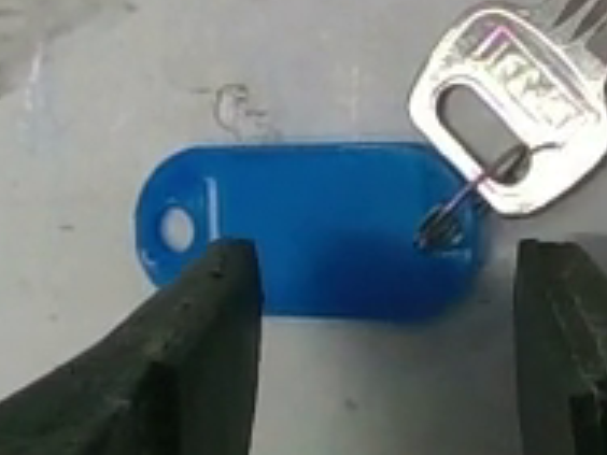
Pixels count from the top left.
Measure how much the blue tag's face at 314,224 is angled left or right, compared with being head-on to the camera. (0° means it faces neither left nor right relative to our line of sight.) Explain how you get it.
Normal (right, down, forward): [-0.47, 0.14, -0.87]
Result: Left by 28°.

